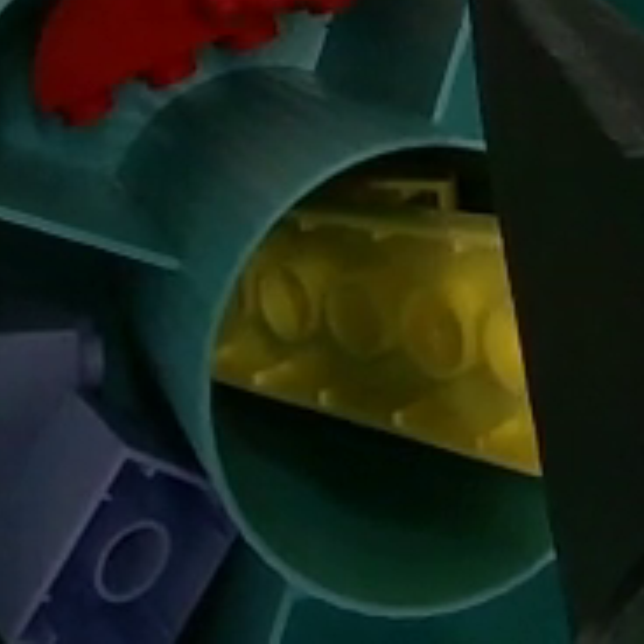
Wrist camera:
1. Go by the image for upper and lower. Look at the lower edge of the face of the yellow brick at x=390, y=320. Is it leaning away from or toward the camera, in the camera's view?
Away from the camera.
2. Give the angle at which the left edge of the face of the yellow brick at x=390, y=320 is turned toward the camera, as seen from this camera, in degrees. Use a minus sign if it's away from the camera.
-45
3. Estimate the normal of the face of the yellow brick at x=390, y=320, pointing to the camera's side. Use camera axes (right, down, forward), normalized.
x=-0.71, y=0.27, z=-0.65
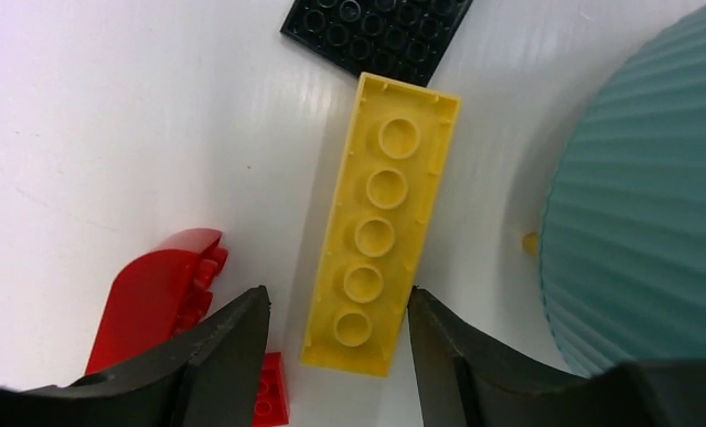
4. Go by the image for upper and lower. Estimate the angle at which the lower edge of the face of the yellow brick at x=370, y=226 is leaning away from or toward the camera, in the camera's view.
11 degrees away from the camera.
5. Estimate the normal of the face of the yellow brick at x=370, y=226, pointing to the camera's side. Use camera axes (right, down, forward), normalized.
x=0.04, y=0.15, z=-0.99
